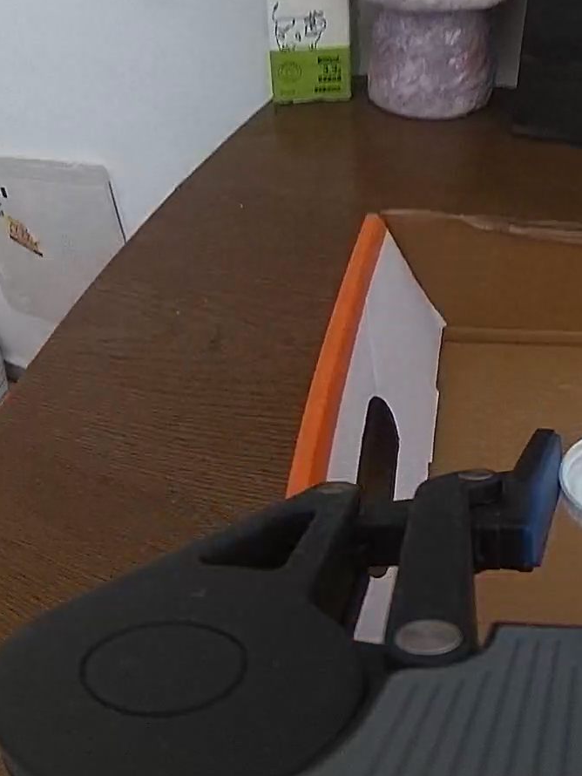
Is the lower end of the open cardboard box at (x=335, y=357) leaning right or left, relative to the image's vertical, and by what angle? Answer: 14 deg left.
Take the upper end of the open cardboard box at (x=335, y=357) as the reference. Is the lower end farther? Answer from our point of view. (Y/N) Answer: N
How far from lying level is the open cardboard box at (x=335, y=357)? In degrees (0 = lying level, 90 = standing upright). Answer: 0 deg.
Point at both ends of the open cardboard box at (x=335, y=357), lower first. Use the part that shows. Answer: (x=303, y=499) and (x=375, y=216)
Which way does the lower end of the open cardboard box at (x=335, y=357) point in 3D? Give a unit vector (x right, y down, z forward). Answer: (-0.24, 0.74, -0.63)
